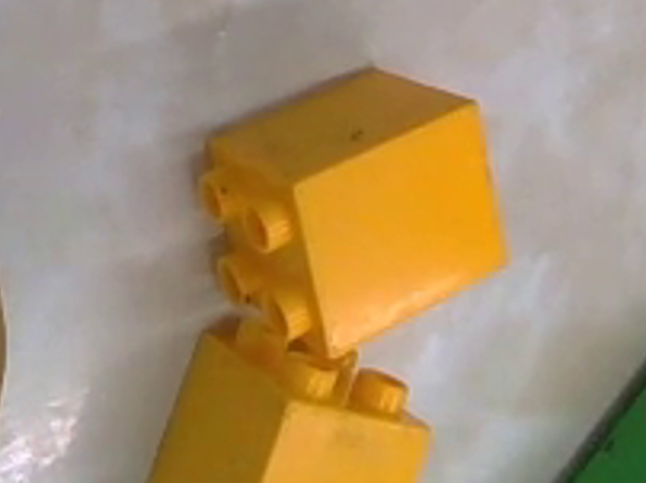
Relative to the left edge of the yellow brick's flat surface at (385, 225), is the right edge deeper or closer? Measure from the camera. deeper
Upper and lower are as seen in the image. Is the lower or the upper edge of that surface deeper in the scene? lower
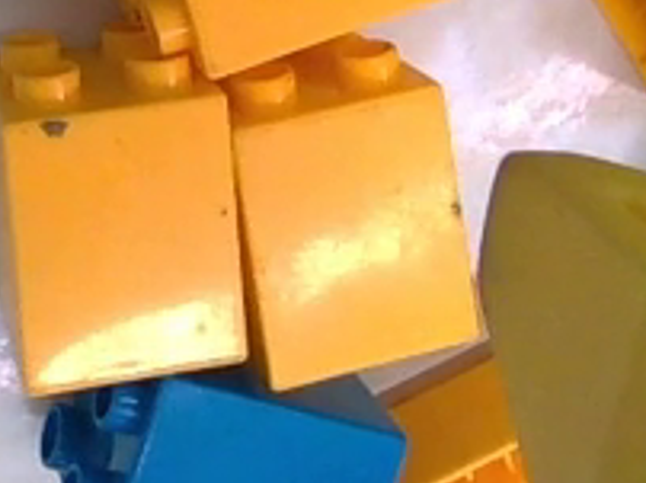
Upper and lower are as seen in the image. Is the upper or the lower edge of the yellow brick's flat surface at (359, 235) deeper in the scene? lower
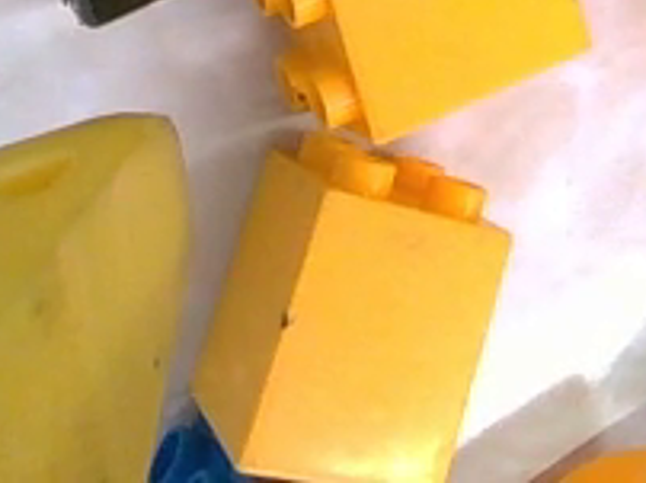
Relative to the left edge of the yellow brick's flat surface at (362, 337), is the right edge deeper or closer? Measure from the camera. deeper
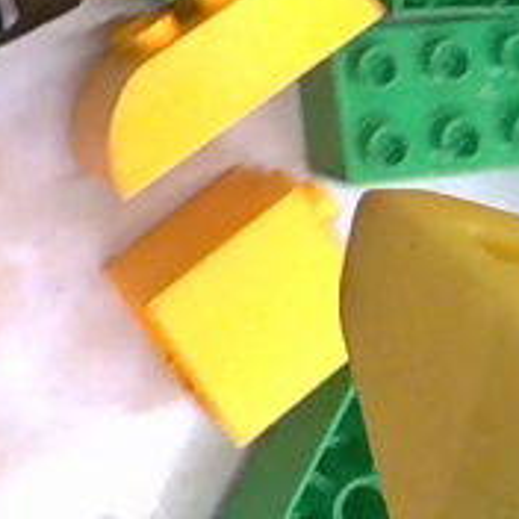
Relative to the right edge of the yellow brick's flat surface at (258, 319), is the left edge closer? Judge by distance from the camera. yes
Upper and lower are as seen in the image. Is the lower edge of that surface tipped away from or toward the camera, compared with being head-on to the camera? away
